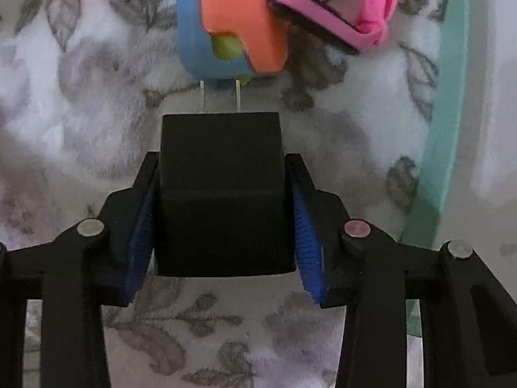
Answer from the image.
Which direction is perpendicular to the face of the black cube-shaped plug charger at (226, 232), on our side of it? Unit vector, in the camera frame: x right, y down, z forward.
(0.11, 0.23, -0.97)
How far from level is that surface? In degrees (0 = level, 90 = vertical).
10°
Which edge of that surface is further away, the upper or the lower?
the lower edge
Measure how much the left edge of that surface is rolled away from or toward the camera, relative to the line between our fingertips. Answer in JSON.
{"direction": "none", "degrees": 0}
